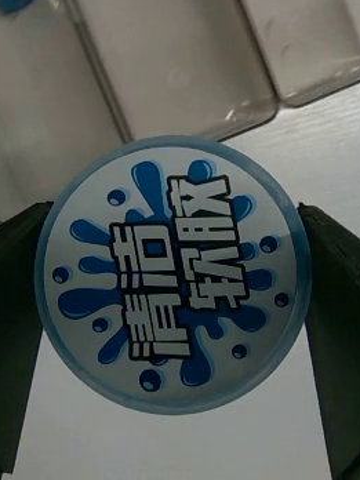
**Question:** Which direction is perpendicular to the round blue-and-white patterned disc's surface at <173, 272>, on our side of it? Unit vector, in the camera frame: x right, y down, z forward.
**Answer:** (-0.05, 0.05, -1.00)

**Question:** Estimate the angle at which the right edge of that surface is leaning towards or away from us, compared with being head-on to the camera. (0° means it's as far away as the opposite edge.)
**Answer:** Towards by 4 deg.

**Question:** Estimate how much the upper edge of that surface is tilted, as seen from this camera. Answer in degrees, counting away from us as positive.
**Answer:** -6

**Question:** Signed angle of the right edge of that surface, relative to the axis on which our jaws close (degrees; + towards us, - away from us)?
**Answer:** 1

